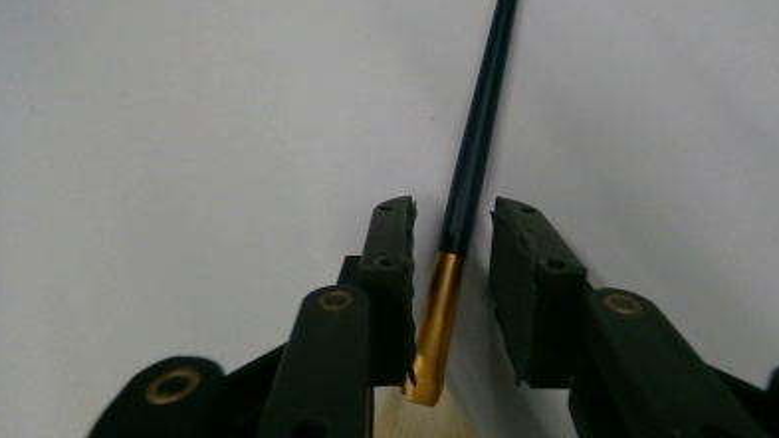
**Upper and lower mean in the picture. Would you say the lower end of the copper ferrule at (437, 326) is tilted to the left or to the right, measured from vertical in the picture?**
Left.

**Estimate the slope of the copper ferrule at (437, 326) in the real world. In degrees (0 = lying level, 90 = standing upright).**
2 degrees.

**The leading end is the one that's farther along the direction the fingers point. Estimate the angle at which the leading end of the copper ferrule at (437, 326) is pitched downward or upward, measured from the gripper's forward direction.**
Up by 55 degrees.

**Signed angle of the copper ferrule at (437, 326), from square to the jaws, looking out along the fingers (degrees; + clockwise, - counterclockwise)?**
14

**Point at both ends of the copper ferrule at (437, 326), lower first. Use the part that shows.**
(423, 405) and (450, 253)

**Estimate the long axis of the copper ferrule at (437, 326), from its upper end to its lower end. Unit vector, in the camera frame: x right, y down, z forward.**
[-0.22, 0.95, -0.24]

